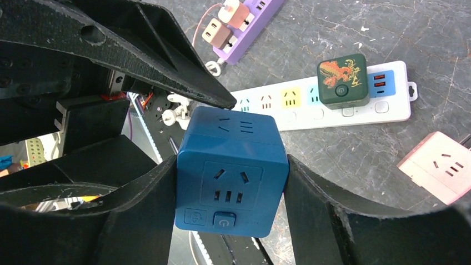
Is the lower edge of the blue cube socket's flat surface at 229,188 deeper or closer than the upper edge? deeper
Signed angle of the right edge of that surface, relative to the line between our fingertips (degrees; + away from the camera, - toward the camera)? 2
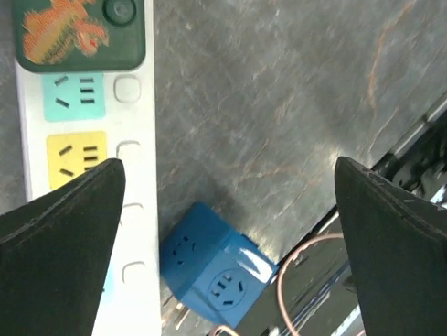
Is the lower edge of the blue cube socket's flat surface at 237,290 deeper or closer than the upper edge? deeper
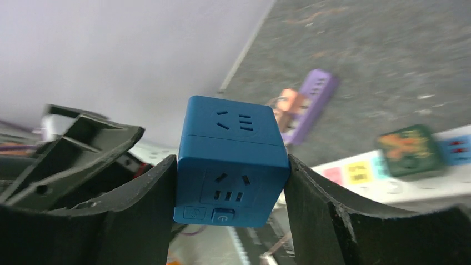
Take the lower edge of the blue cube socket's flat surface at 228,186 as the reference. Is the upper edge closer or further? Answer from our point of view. closer
